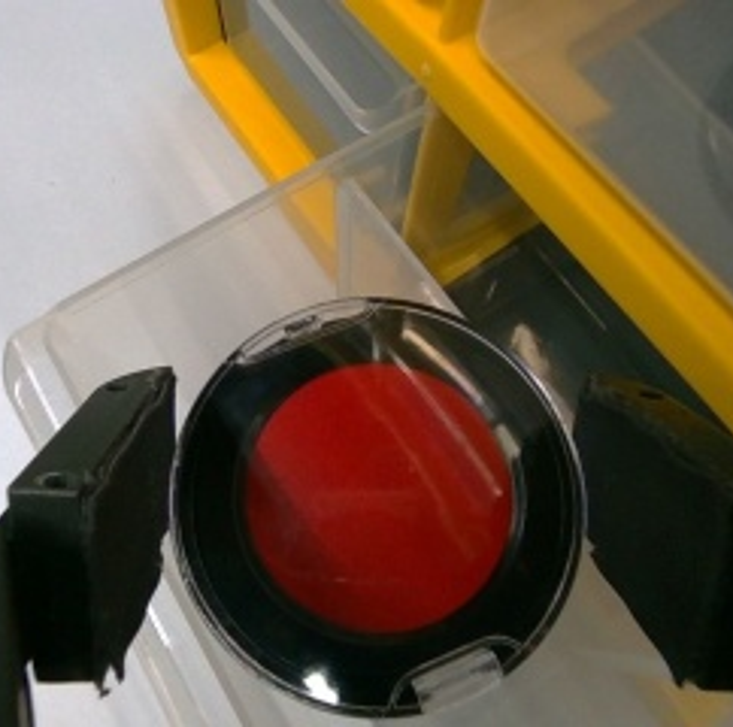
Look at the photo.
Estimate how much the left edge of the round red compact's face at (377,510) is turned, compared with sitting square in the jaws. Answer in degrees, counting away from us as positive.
1
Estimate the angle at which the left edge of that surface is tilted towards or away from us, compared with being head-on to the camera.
5° towards
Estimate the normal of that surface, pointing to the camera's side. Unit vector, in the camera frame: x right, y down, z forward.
x=0.07, y=-0.28, z=-0.96
